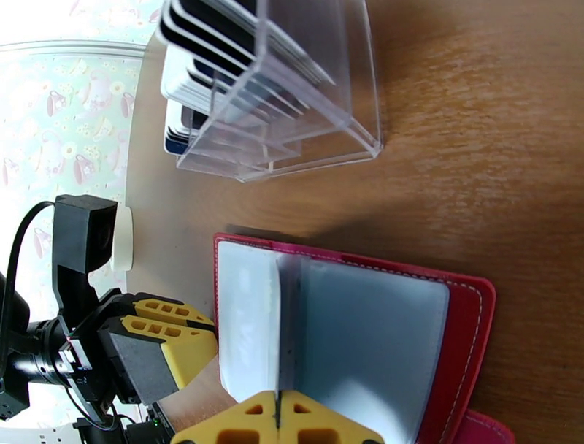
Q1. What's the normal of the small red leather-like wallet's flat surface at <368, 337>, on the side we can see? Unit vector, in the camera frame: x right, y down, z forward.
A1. x=-0.73, y=-0.02, z=-0.68

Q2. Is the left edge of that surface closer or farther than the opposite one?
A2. Farther

